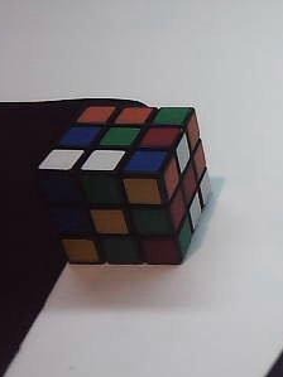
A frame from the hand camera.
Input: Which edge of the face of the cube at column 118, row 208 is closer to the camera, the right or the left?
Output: right
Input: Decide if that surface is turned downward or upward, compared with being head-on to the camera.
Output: down
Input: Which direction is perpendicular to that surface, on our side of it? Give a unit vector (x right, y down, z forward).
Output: x=-0.31, y=0.62, z=-0.72
